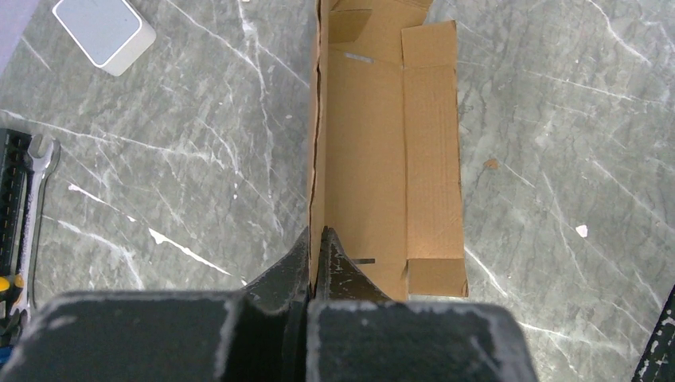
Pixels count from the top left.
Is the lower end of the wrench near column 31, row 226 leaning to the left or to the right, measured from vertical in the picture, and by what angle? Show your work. Ends: lower column 18, row 323; upper column 43, row 135
Result: left by 8°
